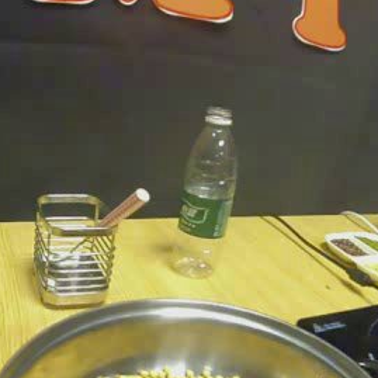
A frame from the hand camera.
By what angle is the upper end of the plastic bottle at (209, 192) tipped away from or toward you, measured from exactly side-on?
8° toward me
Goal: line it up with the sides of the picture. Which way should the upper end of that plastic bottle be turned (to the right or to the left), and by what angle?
Turn it 11° to the left
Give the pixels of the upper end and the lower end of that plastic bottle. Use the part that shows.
(222, 107) and (189, 276)
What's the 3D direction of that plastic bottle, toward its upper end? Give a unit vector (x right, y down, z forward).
x=0.17, y=-0.98, z=-0.13
